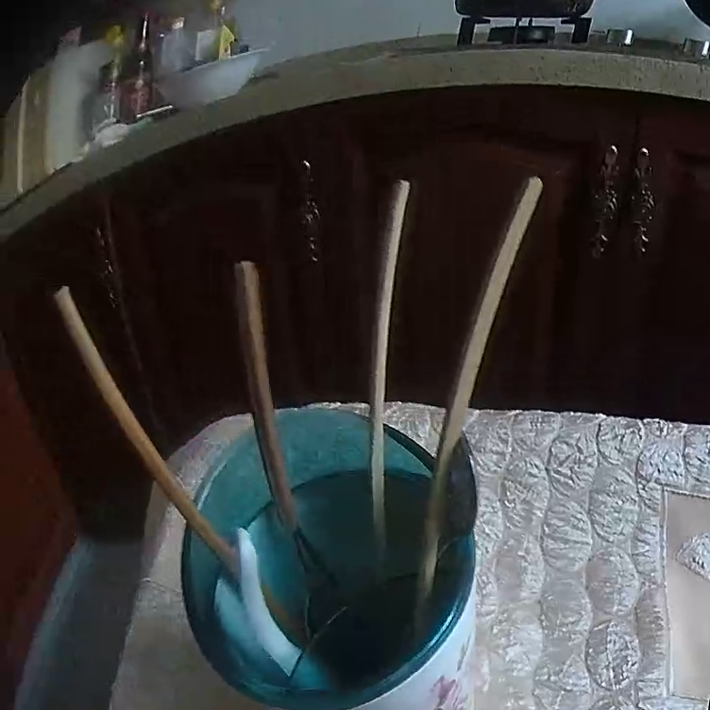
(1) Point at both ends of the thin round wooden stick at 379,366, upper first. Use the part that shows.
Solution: 403,179 and 381,554
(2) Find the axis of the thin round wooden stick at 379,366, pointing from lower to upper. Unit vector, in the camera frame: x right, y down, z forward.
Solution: [0.00, -0.99, -0.11]
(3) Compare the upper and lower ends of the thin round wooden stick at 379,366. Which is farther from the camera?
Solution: The lower end
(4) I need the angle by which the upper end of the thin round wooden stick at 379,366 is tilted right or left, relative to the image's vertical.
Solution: 3° right
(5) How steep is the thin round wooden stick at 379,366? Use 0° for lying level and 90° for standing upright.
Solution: 66°
